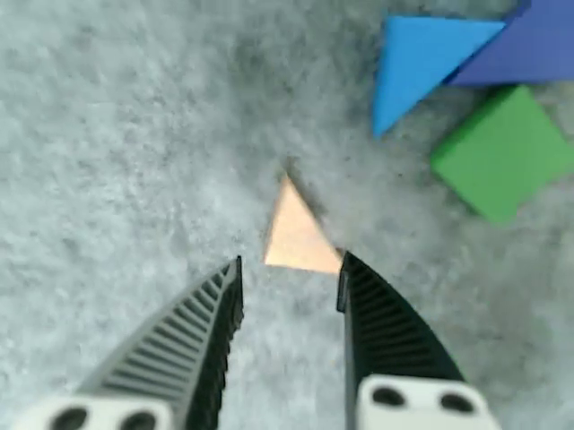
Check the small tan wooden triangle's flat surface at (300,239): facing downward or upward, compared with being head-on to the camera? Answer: Down.
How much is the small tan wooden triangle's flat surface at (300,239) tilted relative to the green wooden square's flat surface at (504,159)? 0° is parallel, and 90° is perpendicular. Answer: 5 deg.
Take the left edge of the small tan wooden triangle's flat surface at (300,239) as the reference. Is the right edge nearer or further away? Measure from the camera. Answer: Further away.
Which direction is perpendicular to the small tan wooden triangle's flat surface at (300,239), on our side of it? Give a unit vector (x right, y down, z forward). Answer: [0.15, 0.49, -0.86]
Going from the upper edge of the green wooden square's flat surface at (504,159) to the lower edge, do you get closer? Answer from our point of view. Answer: No.
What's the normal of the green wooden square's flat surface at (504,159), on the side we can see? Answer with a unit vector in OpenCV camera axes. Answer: [0.06, 0.49, -0.87]
